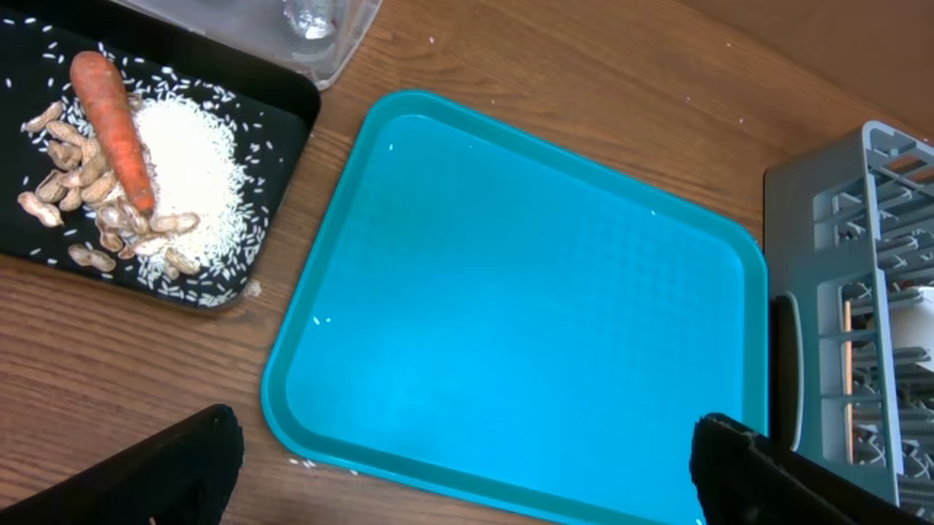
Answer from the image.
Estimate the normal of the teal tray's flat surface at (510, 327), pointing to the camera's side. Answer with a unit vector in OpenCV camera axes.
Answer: [0.30, -0.30, -0.91]
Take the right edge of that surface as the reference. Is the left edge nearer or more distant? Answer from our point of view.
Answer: nearer
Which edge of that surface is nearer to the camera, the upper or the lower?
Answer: lower
